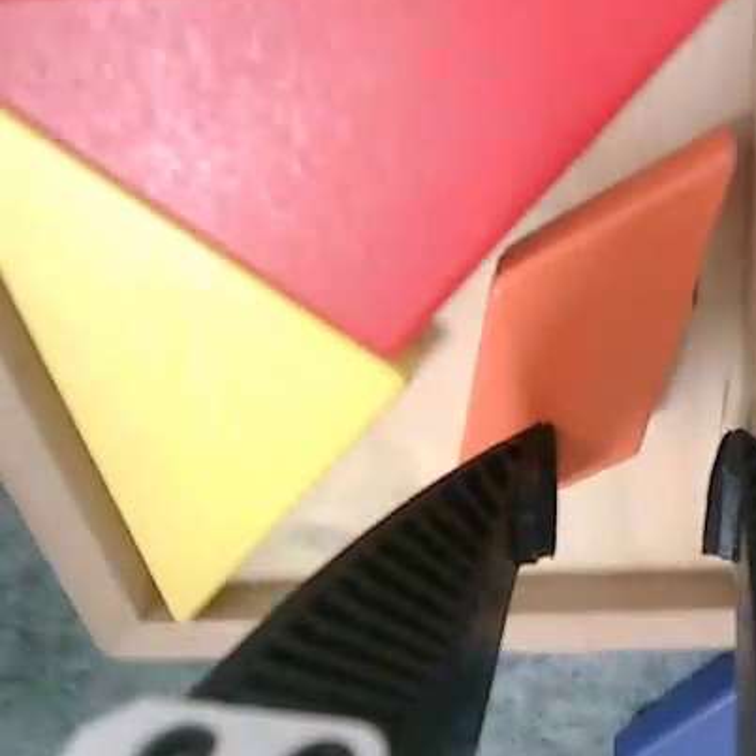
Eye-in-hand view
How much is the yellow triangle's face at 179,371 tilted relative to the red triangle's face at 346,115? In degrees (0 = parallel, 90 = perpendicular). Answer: 1°
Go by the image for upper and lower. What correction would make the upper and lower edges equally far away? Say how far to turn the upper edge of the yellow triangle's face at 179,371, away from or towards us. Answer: turn it away from us by 38°
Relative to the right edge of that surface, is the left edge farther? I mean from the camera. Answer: yes
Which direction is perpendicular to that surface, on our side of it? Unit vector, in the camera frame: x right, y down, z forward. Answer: (-0.24, 0.57, -0.78)
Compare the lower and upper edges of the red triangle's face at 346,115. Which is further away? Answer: lower
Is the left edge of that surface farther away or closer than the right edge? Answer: farther away
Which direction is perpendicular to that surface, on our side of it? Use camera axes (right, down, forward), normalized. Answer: (-0.24, 0.59, -0.77)
